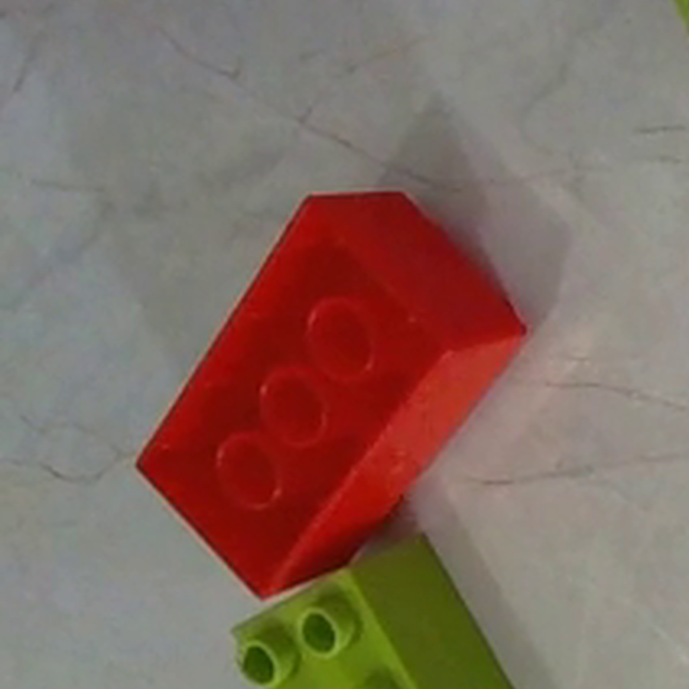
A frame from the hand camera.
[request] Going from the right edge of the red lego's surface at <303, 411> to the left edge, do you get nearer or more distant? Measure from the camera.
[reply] more distant
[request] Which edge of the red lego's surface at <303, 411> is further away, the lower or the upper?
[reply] the lower edge
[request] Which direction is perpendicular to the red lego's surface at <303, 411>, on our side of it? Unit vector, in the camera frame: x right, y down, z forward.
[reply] (-0.71, 0.13, -0.69)
